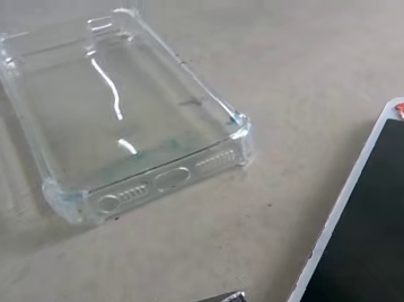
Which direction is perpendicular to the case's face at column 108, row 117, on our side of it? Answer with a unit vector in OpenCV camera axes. x=-0.24, y=-0.79, z=-0.57
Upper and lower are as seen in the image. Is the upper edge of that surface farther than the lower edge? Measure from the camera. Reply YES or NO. YES
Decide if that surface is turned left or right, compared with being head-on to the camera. Left.
